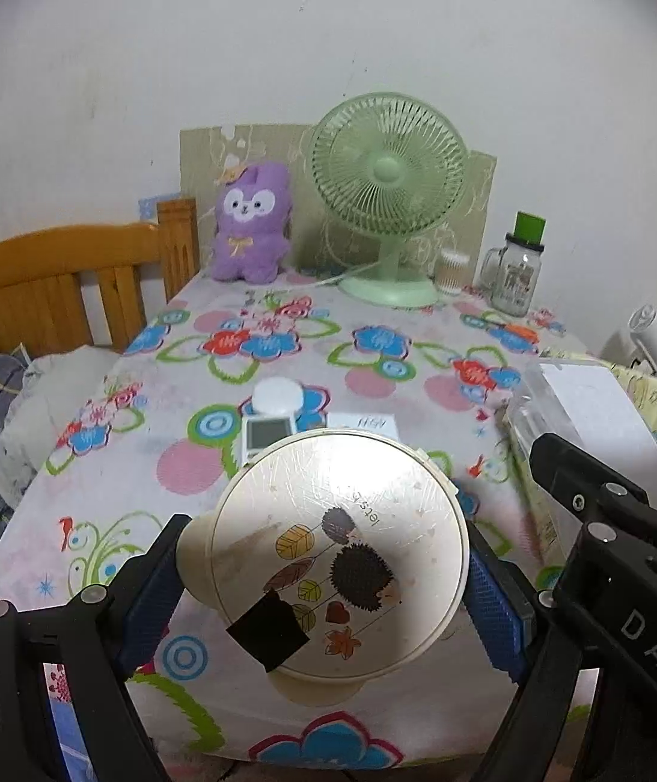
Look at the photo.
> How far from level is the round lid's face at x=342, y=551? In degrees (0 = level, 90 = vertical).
34 degrees.
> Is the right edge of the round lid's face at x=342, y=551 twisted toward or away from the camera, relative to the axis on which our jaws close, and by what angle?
Toward by 1 degree.
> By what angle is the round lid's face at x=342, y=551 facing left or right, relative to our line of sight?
Right by 4 degrees.
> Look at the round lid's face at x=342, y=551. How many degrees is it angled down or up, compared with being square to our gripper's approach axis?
Up by 31 degrees.
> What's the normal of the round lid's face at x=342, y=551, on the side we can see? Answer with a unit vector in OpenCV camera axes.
x=0.02, y=-0.34, z=-0.94
